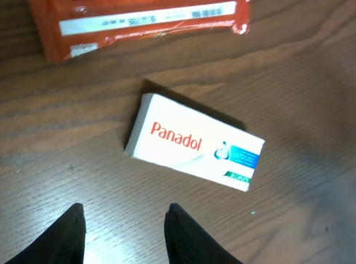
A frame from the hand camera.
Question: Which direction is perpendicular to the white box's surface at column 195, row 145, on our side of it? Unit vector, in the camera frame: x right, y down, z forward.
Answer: x=0.53, y=0.09, z=-0.84

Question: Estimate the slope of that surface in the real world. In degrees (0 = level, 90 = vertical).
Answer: 2 degrees

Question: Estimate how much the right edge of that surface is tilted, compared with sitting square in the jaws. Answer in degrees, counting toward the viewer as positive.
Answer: -19

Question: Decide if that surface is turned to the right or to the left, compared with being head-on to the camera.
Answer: right

